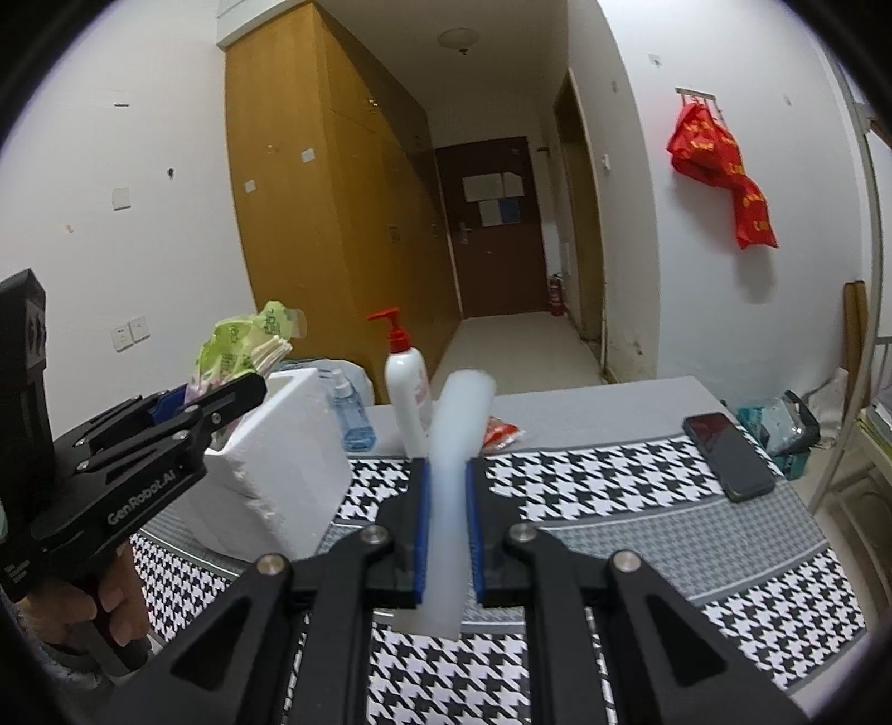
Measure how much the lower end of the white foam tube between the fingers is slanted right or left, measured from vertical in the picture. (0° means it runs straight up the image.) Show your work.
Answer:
Ends: lower x=440, y=638; upper x=460, y=368
Result: 4° left
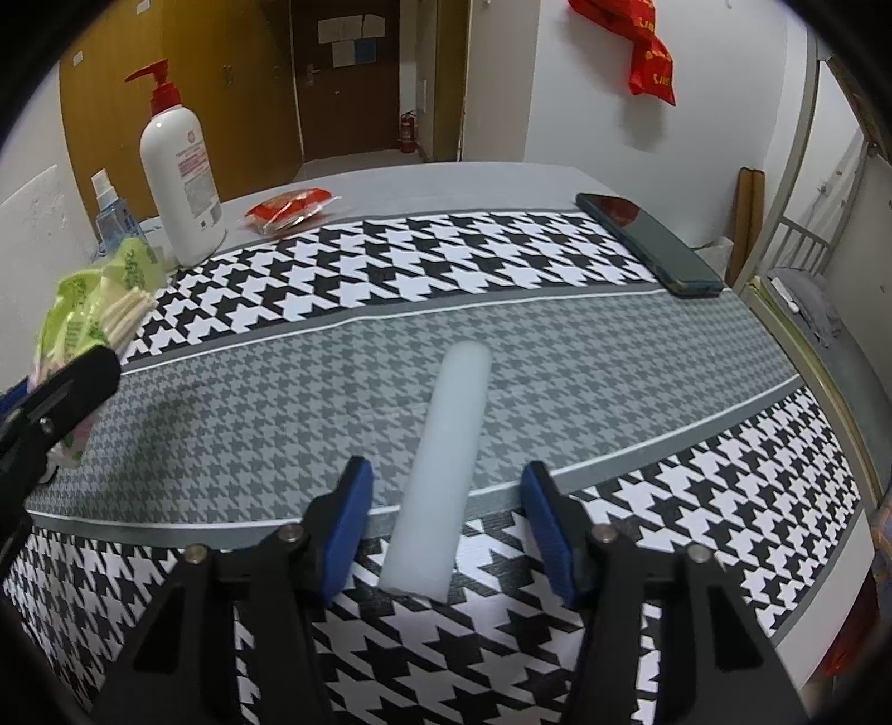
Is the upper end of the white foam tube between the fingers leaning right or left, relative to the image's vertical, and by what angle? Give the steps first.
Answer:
Ends: upper x=470, y=340; lower x=412, y=597
Result: 13° right
